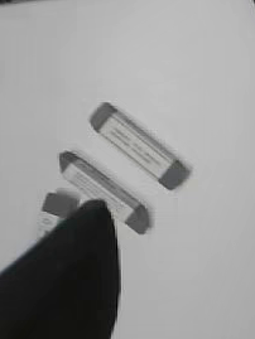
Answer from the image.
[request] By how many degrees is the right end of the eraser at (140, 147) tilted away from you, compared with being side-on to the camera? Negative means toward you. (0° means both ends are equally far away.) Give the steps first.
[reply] Ends: right (182, 182); left (96, 110)
Axis, left to right (right, down, forward): x=0.75, y=0.65, z=-0.12
Result: -7
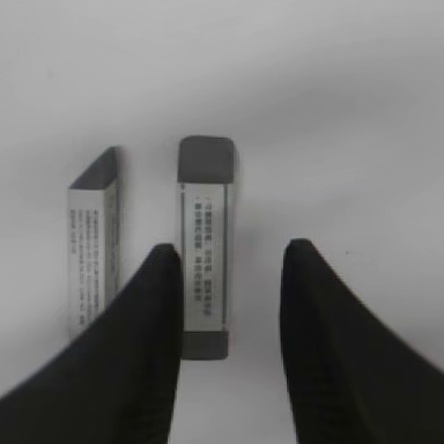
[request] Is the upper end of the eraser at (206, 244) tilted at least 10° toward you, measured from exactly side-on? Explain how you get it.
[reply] Ends: upper (205, 137); lower (207, 359)
Axis, lower to upper (right, down, forward): x=-0.01, y=-0.96, z=-0.29
Result: yes
